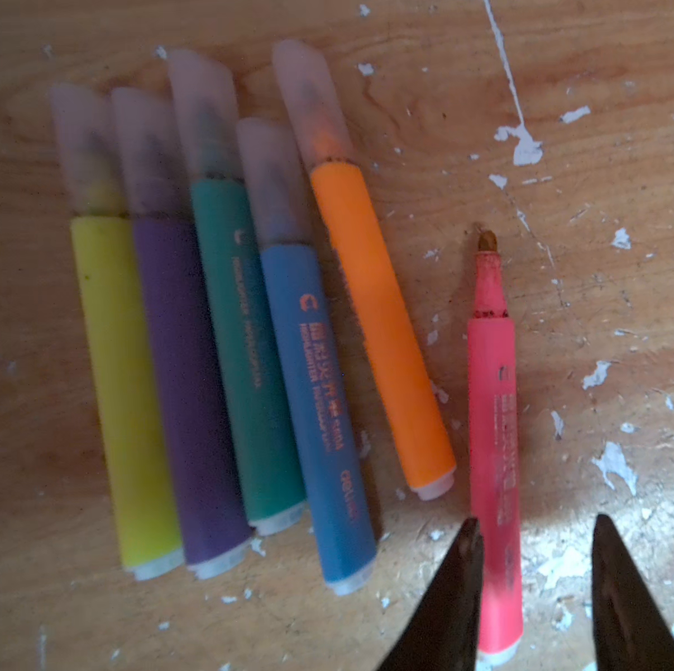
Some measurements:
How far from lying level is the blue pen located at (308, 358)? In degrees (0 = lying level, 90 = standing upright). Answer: 1 deg
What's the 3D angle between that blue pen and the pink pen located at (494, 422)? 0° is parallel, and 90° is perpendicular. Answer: 11 deg
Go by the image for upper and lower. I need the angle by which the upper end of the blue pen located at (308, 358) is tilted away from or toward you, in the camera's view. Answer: Away by 3 deg
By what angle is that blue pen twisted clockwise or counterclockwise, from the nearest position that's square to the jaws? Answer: CCW by 13 deg
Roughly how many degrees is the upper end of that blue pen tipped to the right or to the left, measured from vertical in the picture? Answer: Left by 11 deg
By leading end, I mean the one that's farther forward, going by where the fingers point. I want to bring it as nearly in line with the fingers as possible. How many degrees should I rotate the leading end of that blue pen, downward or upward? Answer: Turn it down by 63 deg
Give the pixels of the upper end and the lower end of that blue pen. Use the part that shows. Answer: (261, 118) and (354, 590)
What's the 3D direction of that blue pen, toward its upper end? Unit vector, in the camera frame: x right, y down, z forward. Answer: (-0.19, -0.98, 0.08)
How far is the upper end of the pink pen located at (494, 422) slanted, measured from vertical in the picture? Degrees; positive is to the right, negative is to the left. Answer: -2
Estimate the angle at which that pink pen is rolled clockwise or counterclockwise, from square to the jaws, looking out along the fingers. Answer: CCW by 3 deg
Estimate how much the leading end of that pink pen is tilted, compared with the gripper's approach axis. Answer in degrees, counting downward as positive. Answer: -57
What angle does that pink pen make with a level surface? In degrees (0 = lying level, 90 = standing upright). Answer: 6 deg
